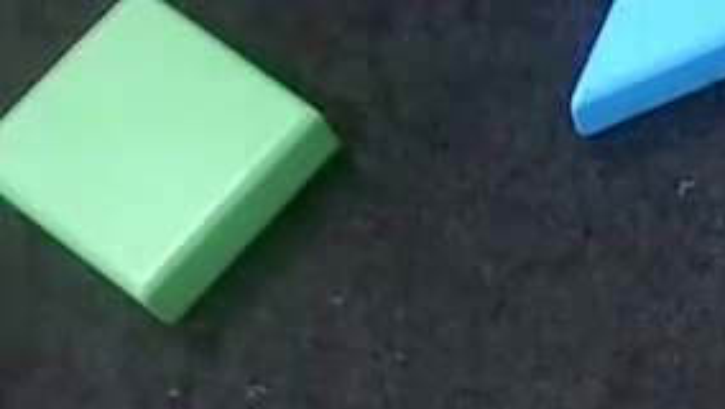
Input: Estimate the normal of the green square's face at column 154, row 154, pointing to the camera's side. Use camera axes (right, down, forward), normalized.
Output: (-0.33, -0.48, -0.82)
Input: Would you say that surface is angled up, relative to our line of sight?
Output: yes
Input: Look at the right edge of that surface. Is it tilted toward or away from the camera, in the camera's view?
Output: toward the camera
